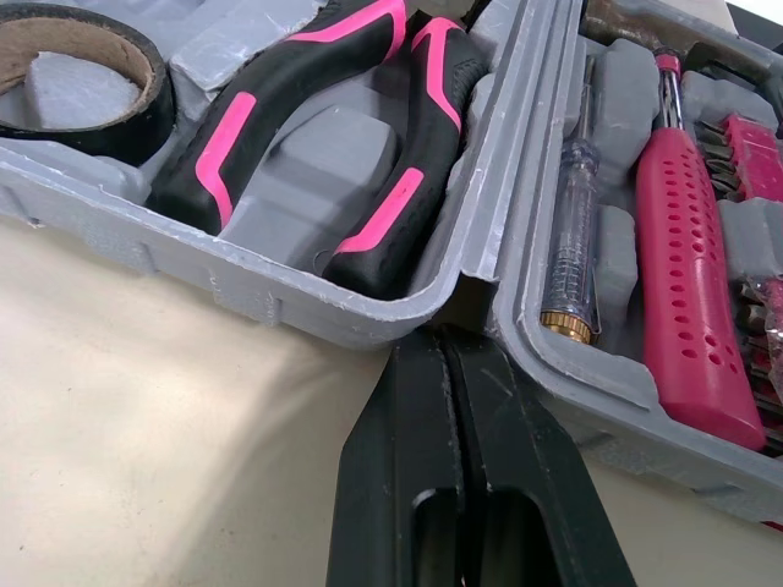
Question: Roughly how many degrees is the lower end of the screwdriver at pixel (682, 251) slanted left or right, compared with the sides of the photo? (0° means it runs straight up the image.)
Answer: 6° right

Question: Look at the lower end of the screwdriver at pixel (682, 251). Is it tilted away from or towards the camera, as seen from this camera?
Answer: towards

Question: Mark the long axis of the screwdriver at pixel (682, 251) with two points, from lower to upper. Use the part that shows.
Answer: (702, 447) and (661, 51)

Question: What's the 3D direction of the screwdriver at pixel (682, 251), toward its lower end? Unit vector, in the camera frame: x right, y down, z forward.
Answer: x=-0.30, y=0.74, z=-0.60

